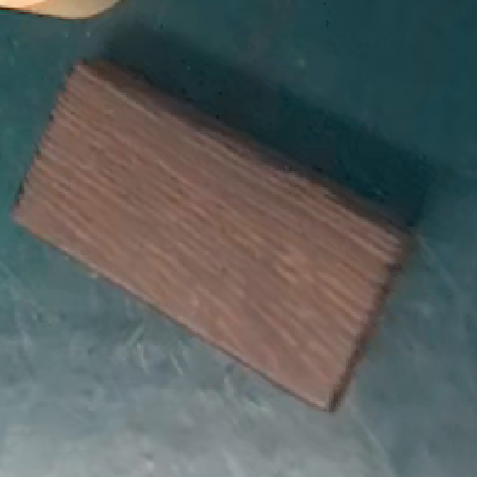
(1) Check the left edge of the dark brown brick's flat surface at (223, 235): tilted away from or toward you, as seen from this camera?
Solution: Away
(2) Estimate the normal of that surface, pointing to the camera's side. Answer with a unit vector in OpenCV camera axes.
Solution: [-0.21, 0.13, -0.97]
